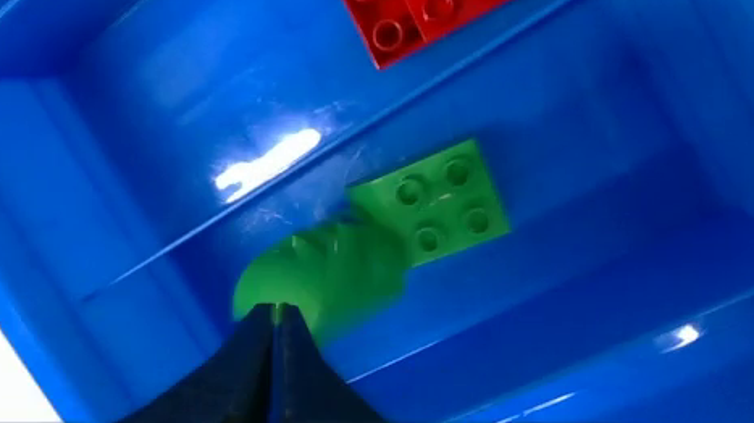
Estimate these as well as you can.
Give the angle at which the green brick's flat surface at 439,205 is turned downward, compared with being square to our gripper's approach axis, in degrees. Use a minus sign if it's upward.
-36

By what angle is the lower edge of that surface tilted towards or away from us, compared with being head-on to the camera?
Away by 10°

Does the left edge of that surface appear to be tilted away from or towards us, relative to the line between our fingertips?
Away

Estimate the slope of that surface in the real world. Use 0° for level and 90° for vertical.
3°

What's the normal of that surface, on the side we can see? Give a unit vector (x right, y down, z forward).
[-0.11, 0.18, -0.98]

